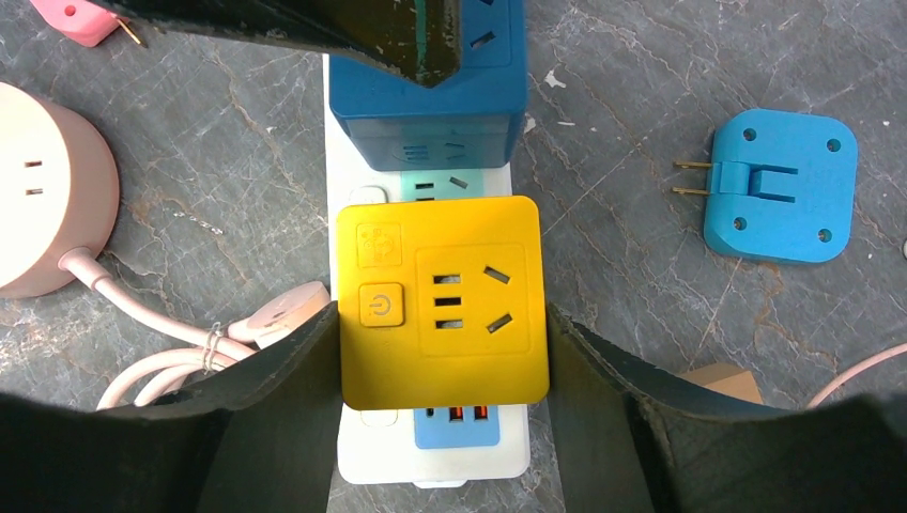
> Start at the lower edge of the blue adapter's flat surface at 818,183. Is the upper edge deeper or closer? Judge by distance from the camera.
Deeper
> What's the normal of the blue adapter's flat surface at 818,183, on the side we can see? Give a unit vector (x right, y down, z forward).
(-0.06, -0.08, -1.00)
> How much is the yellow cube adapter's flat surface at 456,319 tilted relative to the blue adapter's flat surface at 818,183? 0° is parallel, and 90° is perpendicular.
3°
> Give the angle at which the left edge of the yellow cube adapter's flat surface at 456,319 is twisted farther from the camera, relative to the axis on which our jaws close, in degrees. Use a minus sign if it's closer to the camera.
1
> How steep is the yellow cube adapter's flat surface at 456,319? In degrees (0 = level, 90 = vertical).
2°
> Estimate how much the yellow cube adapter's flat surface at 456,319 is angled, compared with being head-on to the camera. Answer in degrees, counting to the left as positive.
0
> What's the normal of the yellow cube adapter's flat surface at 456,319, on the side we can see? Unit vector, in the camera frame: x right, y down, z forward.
(-0.01, -0.08, -1.00)
